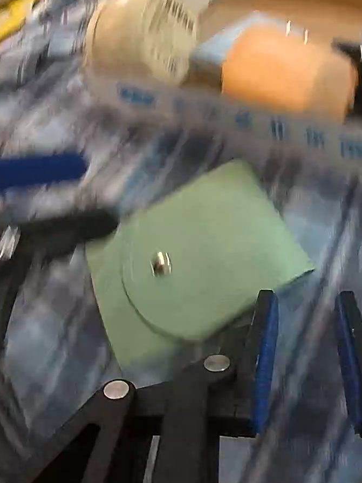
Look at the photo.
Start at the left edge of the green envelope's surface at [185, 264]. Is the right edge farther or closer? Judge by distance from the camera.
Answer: closer
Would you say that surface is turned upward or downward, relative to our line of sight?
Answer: up
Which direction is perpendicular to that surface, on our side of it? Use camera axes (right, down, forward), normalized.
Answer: (-0.34, -0.39, -0.86)
